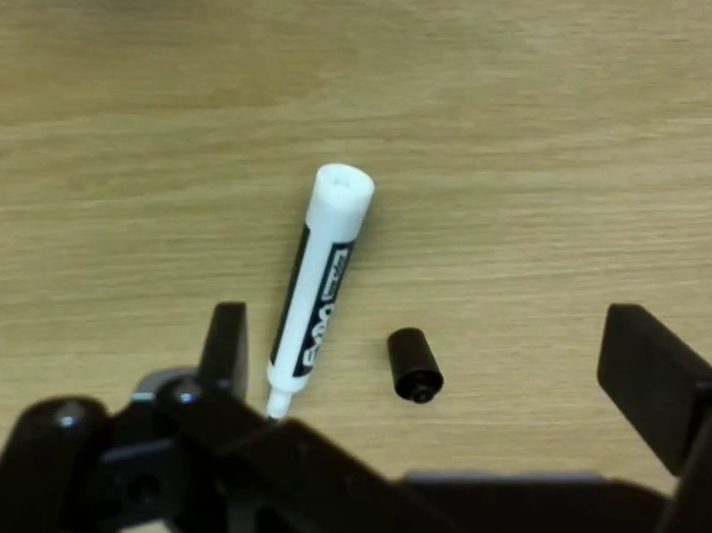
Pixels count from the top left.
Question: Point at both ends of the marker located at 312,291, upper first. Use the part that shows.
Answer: 349,165 and 275,418

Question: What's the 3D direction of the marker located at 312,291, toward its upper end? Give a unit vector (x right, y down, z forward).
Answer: (0.26, -0.77, -0.58)

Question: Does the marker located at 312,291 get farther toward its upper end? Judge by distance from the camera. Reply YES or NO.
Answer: NO

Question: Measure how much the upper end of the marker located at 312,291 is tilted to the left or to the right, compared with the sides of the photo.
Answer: 16° right

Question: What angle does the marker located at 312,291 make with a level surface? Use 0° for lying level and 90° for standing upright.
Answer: 1°

